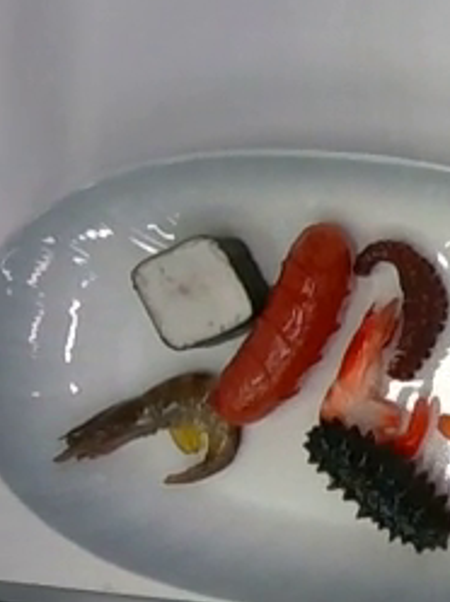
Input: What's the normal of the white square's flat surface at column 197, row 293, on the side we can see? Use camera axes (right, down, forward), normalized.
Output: (-0.46, 0.03, -0.88)
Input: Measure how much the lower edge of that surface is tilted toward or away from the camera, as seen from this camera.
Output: away from the camera by 1°
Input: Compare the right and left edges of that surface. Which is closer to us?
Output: the right edge
